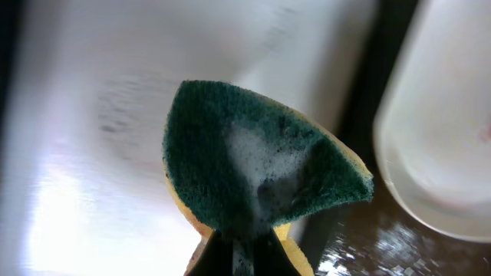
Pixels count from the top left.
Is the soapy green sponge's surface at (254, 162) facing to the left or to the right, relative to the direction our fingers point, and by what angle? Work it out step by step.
Normal (right, down, forward): x=0.04, y=-0.13, z=-0.99
Fingers: x=0.01, y=-0.44, z=0.90
Result: right by 2 degrees
